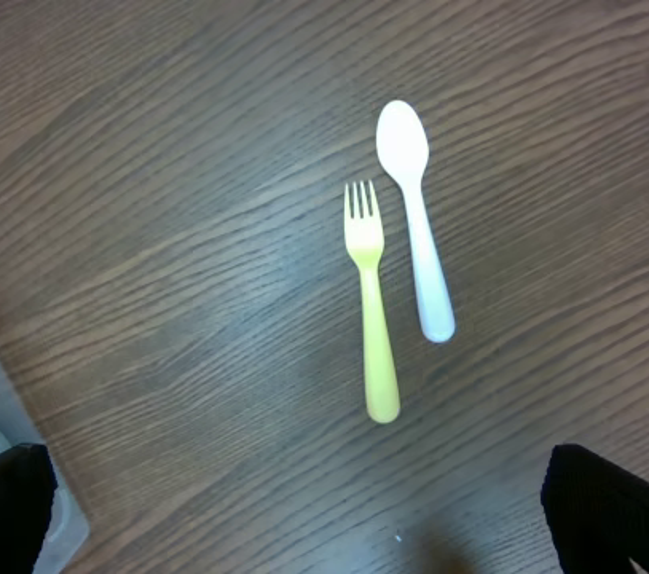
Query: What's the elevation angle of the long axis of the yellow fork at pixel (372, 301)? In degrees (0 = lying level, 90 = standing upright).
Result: 0°
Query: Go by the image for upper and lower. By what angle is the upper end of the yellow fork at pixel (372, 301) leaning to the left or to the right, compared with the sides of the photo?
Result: to the left by 6°
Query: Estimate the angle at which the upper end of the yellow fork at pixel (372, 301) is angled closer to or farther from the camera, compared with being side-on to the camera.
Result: closer to the camera by 3°
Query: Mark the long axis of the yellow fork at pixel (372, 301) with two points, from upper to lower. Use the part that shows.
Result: (359, 182) and (385, 423)
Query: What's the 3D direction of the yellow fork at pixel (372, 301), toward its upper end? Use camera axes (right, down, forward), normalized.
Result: (-0.11, -0.99, -0.01)
